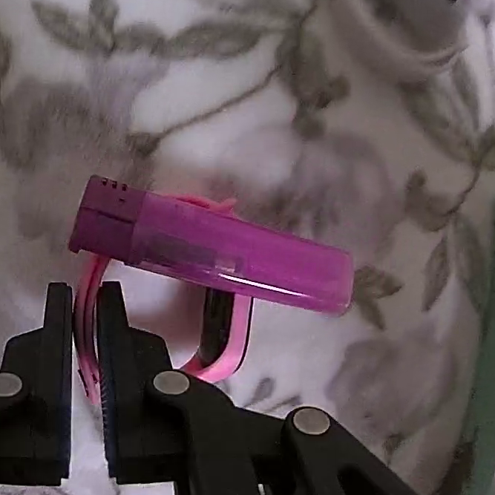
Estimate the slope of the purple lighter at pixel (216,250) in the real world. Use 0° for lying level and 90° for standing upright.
3 degrees.
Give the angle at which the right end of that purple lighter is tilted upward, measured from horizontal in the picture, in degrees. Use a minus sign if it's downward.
-16
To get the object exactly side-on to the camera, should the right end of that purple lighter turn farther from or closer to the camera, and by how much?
Turn it 20 degrees closer to the camera.
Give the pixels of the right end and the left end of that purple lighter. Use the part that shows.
(354,289) and (78,208)
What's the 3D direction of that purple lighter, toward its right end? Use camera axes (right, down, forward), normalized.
(0.89, 0.27, 0.37)
